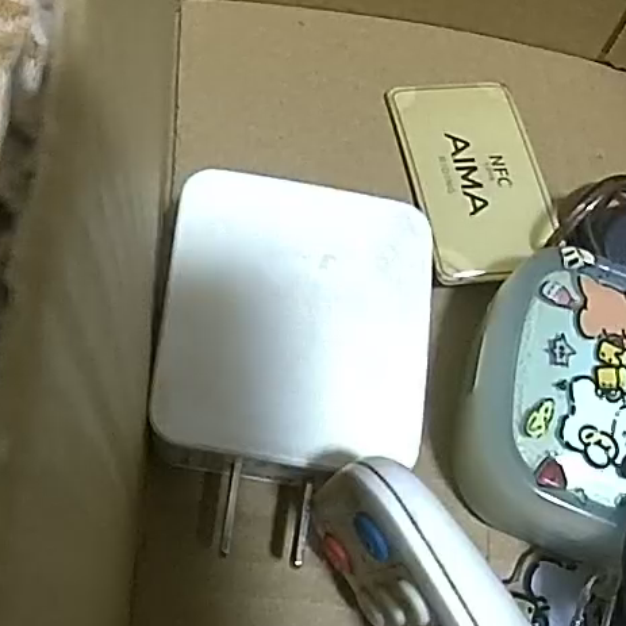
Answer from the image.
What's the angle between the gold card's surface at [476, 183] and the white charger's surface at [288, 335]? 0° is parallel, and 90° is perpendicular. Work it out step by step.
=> Normal (right, down, forward): x=0.16, y=-0.41, z=-0.90
Other normal: x=0.15, y=-0.35, z=-0.92
Result: 3°
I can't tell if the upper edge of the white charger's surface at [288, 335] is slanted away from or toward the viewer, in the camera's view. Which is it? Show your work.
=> Normal (right, down, forward): x=0.15, y=-0.35, z=-0.92
Result: away
